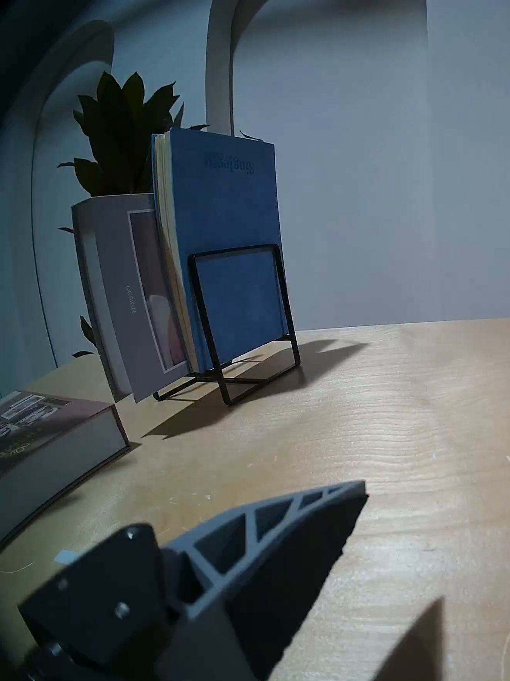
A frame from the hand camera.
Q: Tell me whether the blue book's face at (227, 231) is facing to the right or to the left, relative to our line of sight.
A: right
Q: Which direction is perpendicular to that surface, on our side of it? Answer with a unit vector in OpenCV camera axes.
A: [0.77, 0.05, -0.64]
